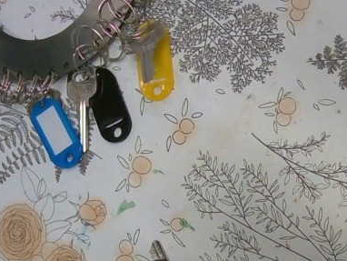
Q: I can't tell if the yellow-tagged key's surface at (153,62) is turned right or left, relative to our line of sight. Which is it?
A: Left
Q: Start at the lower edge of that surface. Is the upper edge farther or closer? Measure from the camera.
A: Farther
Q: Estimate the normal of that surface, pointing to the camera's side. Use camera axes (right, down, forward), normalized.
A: (-0.42, -0.24, -0.87)
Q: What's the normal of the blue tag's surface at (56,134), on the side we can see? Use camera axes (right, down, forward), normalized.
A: (-0.40, -0.25, -0.88)
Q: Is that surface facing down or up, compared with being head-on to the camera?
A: Up
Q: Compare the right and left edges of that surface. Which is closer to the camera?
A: Right
